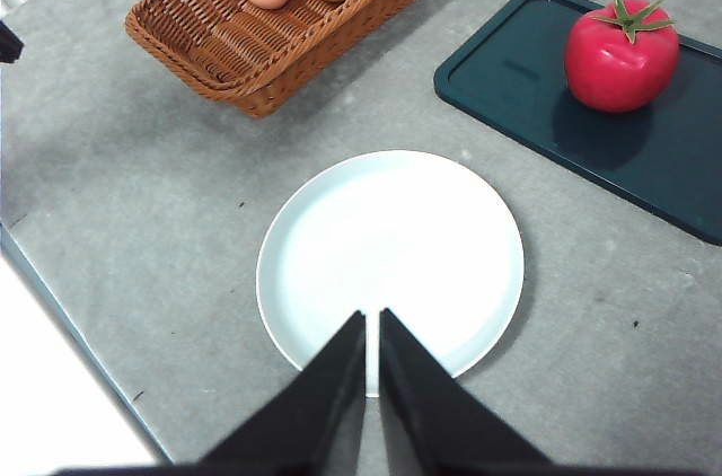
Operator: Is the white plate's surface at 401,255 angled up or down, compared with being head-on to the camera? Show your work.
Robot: Normal (right, down, forward): [-0.19, -0.45, -0.87]
Result: Up.
